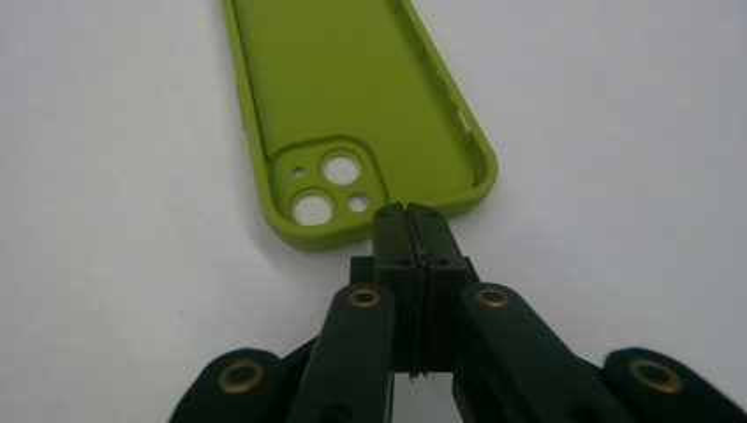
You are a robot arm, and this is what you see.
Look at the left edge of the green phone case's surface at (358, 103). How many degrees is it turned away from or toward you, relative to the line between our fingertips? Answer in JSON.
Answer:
{"direction": "toward", "degrees": 4}
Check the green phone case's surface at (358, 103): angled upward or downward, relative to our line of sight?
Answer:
Up
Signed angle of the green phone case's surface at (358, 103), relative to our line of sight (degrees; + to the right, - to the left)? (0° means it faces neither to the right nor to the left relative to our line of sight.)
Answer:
4
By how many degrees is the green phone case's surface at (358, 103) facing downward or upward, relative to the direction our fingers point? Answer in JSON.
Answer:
{"direction": "up", "degrees": 44}
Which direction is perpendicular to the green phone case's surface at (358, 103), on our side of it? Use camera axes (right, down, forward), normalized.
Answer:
x=0.09, y=-0.44, z=-0.89
